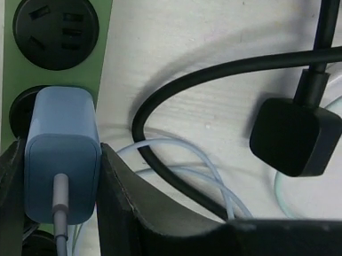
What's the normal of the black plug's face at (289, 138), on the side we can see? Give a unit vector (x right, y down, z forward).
[-0.73, 0.05, -0.68]
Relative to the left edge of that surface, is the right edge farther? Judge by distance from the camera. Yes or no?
no
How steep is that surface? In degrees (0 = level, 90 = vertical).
62 deg
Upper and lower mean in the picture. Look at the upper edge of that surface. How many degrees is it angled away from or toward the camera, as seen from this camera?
toward by 5 deg
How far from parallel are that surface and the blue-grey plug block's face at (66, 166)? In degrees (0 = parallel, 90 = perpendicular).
62 deg
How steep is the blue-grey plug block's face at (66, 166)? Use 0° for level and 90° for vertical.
5 deg
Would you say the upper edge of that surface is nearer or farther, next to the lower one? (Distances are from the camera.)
nearer
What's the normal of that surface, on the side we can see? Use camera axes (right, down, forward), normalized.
[0.23, 0.38, -0.90]
